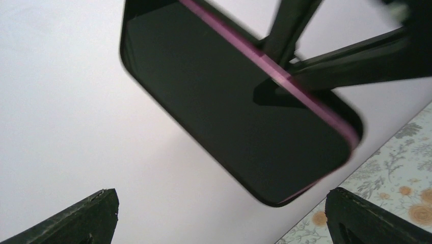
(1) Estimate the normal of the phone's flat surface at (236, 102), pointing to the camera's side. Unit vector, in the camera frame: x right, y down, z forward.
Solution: [-0.55, 0.43, -0.72]
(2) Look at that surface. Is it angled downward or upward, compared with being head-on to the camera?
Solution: Downward.
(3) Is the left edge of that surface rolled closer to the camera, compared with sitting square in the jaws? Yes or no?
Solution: No.
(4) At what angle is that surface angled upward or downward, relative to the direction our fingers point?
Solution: 5 degrees downward.
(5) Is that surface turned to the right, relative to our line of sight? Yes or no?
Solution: No.
